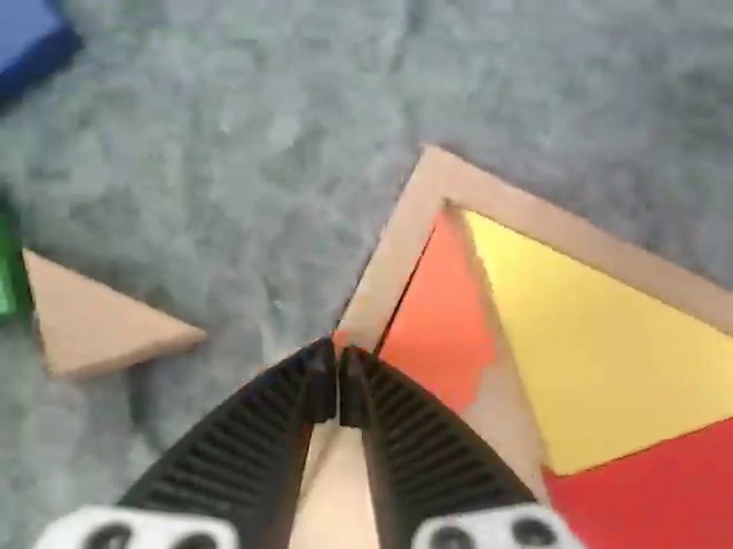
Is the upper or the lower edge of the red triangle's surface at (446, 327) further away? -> Lower
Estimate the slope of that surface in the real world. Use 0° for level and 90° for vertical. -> 5°
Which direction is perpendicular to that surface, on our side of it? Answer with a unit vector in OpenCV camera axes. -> x=-0.04, y=0.12, z=-0.99
